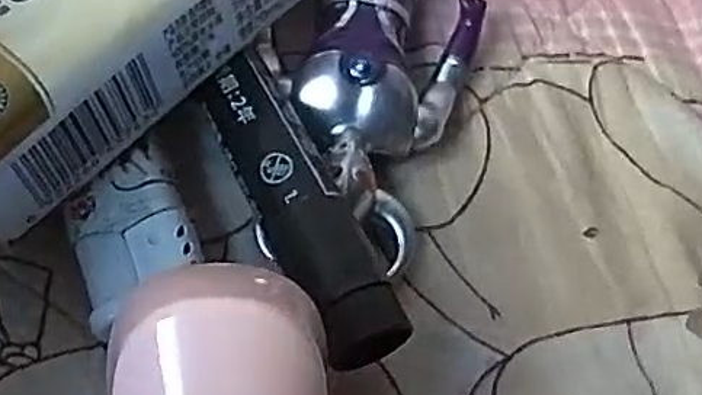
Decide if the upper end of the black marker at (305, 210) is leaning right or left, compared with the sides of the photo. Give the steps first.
Ends: upper (222, 65); lower (385, 357)
Result: left
